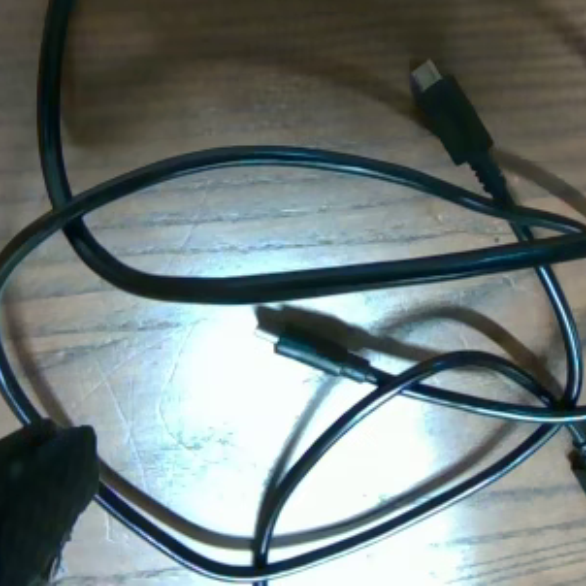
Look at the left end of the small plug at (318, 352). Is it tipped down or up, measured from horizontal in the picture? Up
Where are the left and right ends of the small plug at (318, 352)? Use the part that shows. (257, 327) and (378, 377)
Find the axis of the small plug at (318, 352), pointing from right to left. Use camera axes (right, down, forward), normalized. [-0.92, -0.40, -0.03]
